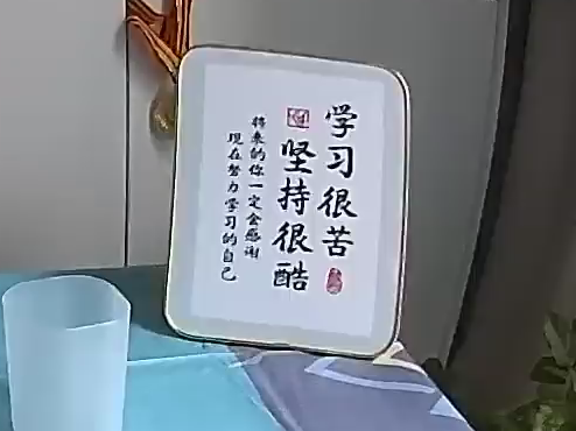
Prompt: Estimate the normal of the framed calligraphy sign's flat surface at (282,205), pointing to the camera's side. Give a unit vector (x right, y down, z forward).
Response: [0.13, -0.11, -0.99]

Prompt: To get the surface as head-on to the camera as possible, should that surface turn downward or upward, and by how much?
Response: turn it downward by 7°

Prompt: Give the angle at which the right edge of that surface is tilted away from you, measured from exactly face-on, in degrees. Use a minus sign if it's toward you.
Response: 7

